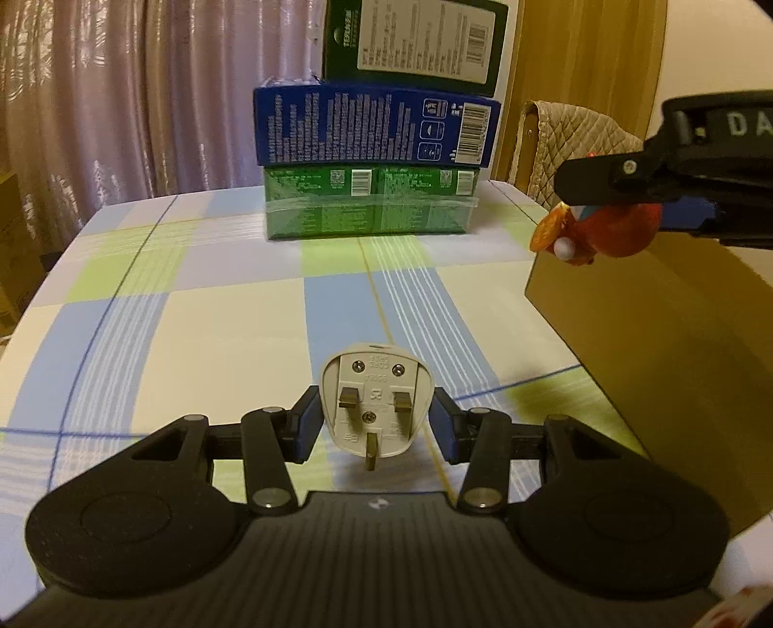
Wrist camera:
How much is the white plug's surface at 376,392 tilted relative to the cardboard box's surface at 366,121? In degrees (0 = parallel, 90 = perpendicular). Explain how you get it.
Normal (right, down, forward): [0.07, -0.20, -0.98]
Other normal: [0.24, 0.65, -0.72]
Result: 54 degrees
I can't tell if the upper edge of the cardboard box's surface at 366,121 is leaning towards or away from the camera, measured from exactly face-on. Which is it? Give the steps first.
Normal (right, down, forward): [0.24, 0.65, -0.72]
Result: Towards the camera
